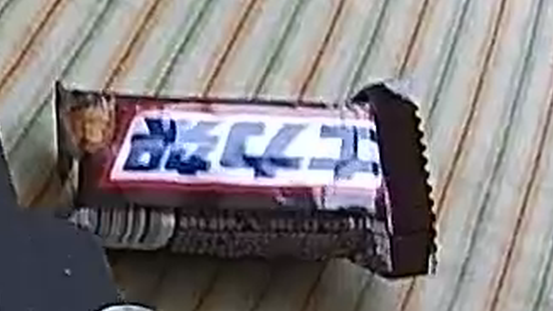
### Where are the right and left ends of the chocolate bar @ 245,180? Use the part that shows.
444,185 and 45,166

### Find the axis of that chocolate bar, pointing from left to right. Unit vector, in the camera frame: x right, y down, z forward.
x=0.94, y=0.07, z=0.34

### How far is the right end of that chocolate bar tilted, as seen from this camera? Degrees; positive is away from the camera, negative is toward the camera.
19

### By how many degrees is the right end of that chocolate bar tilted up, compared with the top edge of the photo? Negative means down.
-3

